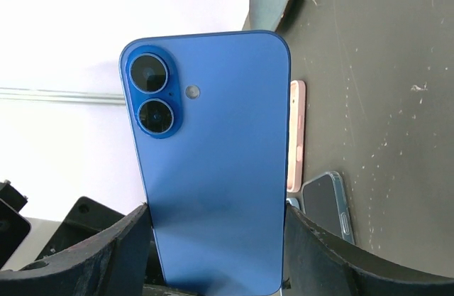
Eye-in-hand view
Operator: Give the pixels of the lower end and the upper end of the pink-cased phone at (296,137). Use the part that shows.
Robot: (294,192) and (298,80)
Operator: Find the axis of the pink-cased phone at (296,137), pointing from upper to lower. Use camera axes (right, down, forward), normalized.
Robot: (-0.03, 1.00, -0.07)
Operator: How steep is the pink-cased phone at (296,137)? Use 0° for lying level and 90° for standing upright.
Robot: 2°
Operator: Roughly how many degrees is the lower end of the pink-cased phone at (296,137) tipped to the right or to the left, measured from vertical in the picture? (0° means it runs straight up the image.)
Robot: 2° left
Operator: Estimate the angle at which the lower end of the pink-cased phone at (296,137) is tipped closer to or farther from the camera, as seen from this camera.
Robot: 7° closer
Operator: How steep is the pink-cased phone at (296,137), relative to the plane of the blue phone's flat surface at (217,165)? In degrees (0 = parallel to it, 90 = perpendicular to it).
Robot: 24°
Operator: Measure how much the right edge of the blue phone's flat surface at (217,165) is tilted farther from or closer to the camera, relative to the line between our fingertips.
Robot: 1° farther
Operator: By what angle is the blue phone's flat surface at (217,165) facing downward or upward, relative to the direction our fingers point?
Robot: 25° up
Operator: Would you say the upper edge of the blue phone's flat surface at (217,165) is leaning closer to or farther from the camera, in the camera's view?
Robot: Closer
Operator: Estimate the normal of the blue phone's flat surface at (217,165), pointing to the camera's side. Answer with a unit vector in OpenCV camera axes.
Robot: (0.02, 0.34, -0.94)
